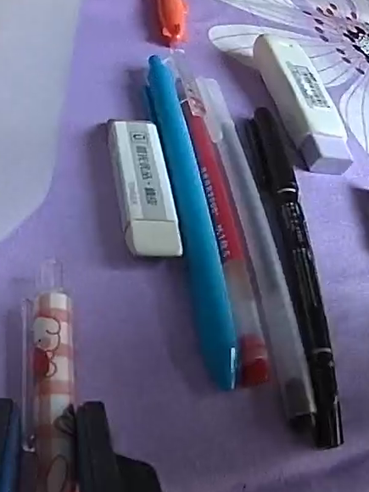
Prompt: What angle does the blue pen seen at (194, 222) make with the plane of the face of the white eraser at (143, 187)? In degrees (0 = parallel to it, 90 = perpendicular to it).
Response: 1 degree

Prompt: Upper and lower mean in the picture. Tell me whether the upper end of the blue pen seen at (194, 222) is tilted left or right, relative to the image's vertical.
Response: left

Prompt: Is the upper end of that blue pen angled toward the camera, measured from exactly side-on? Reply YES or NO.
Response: NO

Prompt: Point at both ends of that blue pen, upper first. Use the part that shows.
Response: (150, 56) and (227, 390)

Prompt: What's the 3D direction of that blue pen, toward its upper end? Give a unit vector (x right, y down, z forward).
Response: x=-0.17, y=-0.84, z=0.52

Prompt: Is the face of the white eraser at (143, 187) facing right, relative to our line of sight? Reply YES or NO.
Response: YES

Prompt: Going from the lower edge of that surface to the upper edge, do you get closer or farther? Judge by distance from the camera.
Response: farther

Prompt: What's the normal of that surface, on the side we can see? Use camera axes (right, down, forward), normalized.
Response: x=0.31, y=-0.54, z=-0.78

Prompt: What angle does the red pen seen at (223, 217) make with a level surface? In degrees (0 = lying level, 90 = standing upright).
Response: 3 degrees

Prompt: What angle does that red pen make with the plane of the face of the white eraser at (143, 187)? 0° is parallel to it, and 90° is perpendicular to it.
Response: 1 degree

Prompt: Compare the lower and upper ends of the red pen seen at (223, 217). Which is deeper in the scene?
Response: the upper end

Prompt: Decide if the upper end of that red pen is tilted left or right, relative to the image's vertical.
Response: left

